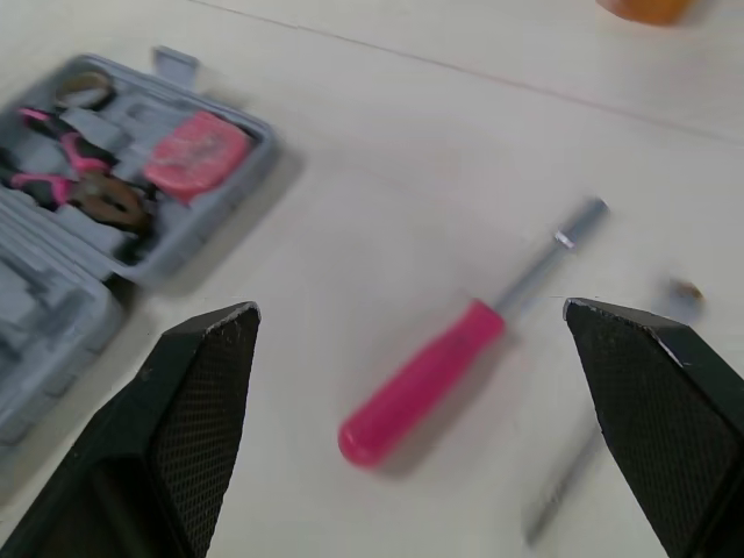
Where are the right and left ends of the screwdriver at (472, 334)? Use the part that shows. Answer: (605, 203) and (345, 457)
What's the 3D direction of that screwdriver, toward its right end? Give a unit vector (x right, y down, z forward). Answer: x=0.72, y=-0.56, z=0.42
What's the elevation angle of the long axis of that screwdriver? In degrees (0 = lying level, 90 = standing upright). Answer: 8 deg
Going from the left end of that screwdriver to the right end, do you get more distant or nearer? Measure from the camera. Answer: More distant
